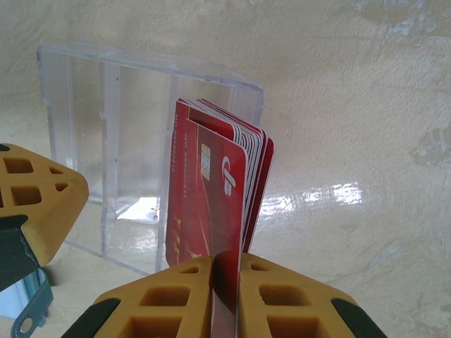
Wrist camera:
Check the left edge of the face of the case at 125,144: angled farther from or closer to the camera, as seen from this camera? Farther from the camera
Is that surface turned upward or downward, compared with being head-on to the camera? Downward
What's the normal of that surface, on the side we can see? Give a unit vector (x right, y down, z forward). (-0.13, 0.36, -0.92)
